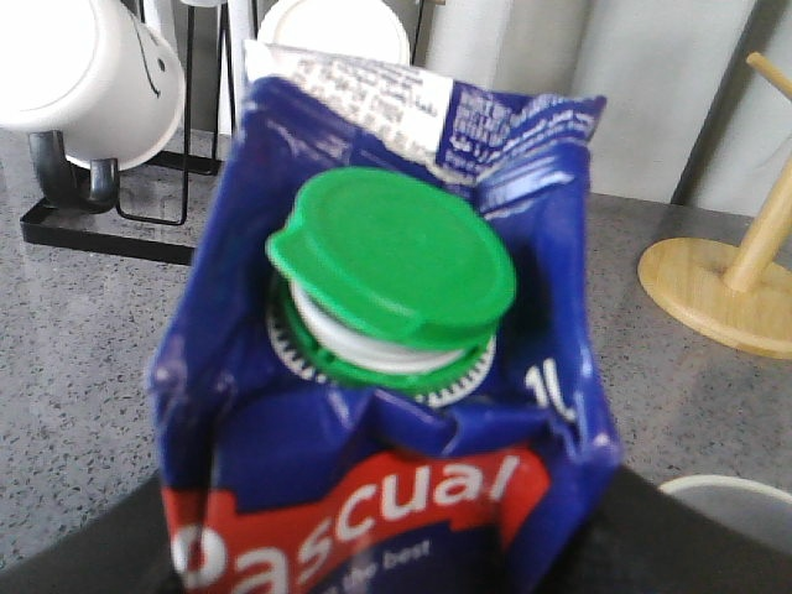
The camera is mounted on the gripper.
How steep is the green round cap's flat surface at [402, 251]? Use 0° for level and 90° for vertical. 14°.
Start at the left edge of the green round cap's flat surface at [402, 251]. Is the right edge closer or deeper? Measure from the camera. Deeper.
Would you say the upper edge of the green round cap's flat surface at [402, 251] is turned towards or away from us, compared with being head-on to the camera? Away from us.
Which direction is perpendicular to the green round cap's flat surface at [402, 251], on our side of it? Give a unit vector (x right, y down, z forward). [0.30, -0.64, -0.71]
